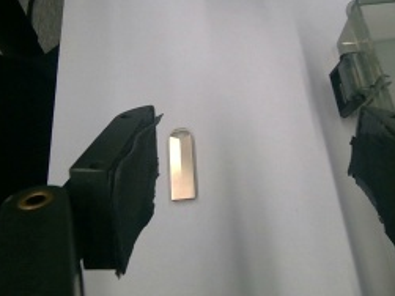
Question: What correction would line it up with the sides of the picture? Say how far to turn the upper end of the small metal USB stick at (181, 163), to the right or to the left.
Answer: turn it 2 degrees right

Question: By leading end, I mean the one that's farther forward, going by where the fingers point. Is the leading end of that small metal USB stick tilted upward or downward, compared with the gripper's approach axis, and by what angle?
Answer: 48 degrees up

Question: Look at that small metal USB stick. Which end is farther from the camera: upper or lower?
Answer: upper

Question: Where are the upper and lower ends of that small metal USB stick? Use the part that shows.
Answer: (180, 128) and (183, 199)

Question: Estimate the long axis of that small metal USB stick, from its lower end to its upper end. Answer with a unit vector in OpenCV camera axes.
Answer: (-0.06, -0.95, 0.30)

